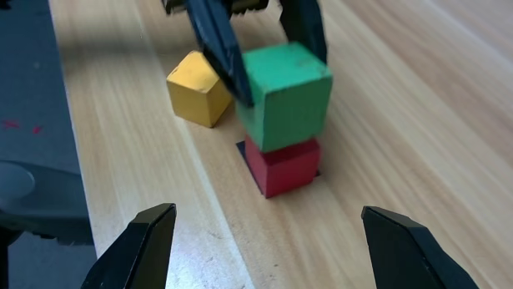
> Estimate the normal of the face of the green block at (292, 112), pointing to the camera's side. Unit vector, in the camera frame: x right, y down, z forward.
x=0.39, y=0.64, z=-0.66
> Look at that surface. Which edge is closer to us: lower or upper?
The upper edge
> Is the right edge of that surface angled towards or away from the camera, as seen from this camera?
Away from the camera
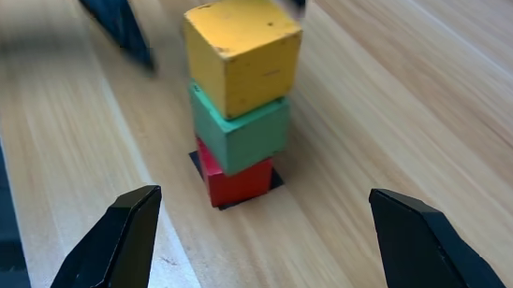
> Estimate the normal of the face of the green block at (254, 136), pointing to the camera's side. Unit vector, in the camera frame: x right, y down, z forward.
x=0.52, y=0.65, z=-0.56
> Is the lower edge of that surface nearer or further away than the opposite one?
Further away
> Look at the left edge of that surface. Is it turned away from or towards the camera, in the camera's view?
Towards the camera
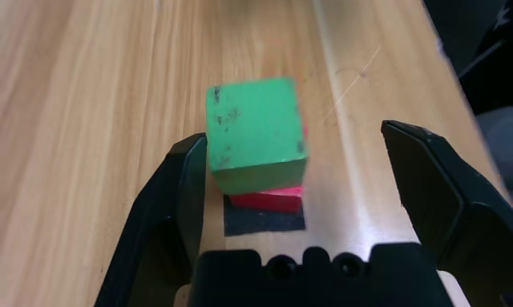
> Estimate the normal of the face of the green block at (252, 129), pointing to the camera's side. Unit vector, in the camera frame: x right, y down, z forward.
x=-0.04, y=-0.36, z=-0.93
